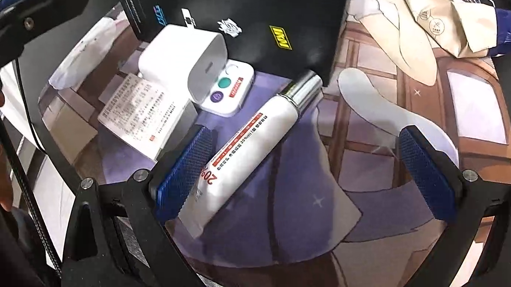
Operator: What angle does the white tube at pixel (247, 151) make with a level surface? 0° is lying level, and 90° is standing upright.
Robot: 2°
